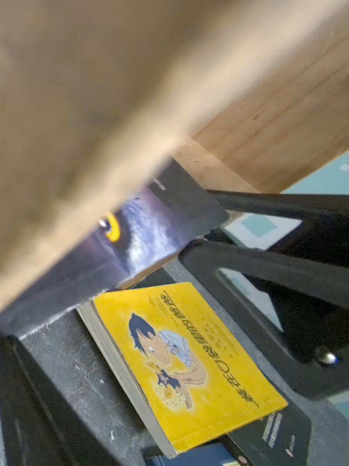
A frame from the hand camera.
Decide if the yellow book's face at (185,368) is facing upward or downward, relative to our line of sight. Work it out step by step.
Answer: Normal (right, down, forward): (0.70, -0.59, -0.40)
Result: up
